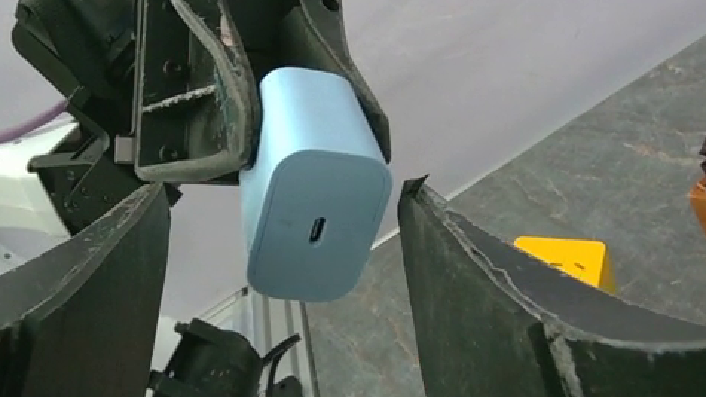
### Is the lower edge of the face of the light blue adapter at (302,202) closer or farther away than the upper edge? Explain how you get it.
Normal (right, down, forward): (0.16, 0.58, -0.80)
Result: farther away

